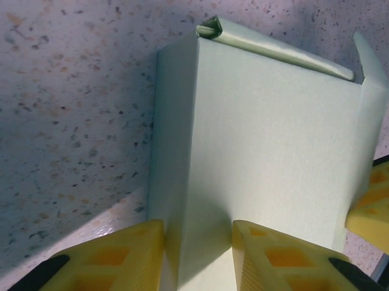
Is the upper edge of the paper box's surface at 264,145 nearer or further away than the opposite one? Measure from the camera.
nearer
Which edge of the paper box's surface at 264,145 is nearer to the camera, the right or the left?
the left edge
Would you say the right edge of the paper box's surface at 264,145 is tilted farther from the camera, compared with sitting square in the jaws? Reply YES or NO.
YES
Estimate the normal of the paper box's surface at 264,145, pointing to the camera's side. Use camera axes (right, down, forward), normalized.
[0.52, 0.15, -0.84]
